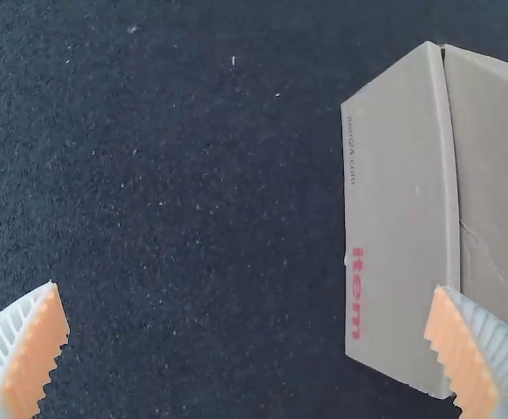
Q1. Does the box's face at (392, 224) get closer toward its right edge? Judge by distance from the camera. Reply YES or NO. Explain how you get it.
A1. Normal (right, down, forward): x=-0.97, y=0.05, z=-0.23
Result: YES

